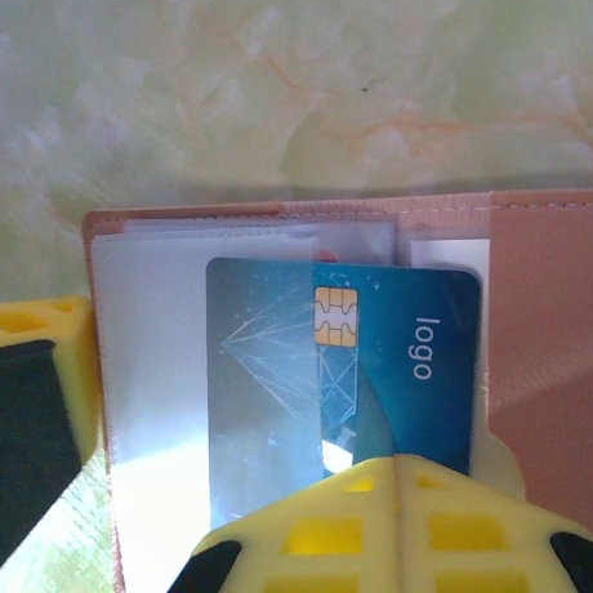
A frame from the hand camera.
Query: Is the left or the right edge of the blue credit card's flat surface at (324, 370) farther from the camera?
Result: the left edge
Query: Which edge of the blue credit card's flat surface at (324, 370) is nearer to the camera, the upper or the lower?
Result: the upper edge
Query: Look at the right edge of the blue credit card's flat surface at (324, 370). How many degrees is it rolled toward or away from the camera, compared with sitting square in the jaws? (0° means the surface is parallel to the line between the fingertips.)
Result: toward the camera by 20 degrees
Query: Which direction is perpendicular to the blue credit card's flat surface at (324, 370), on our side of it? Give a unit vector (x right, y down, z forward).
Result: (-0.50, 0.14, -0.85)
